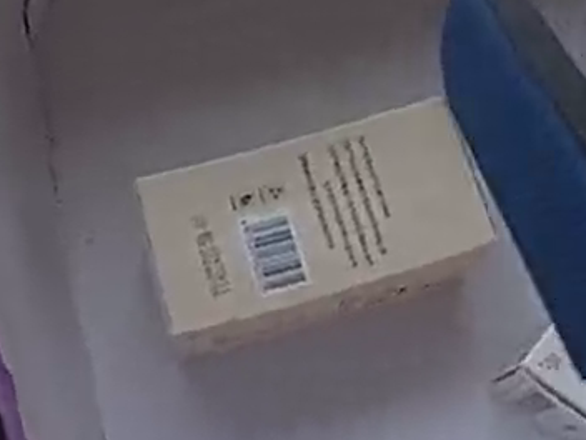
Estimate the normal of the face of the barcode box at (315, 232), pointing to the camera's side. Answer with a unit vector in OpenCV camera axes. x=0.04, y=-0.29, z=-0.96
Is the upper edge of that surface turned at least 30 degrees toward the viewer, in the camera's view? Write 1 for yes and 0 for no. 0
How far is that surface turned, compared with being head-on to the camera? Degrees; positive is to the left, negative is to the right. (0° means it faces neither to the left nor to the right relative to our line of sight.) -4
